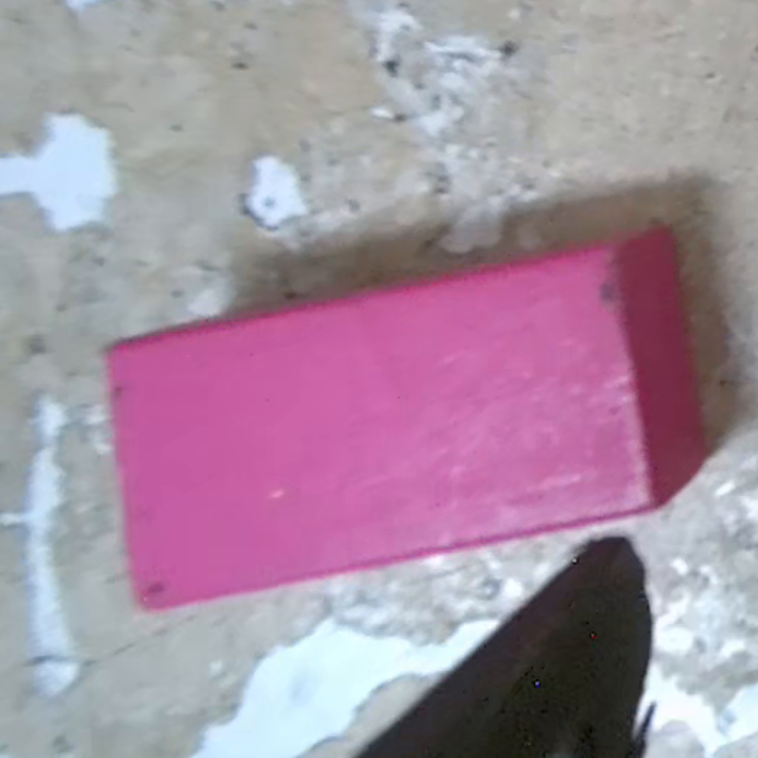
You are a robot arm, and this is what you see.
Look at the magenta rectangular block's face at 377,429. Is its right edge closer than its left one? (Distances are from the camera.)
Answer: Yes
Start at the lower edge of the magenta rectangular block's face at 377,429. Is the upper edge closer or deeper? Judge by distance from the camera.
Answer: Closer
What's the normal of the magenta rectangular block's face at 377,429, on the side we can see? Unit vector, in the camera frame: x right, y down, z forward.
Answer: [-0.56, 0.26, -0.79]
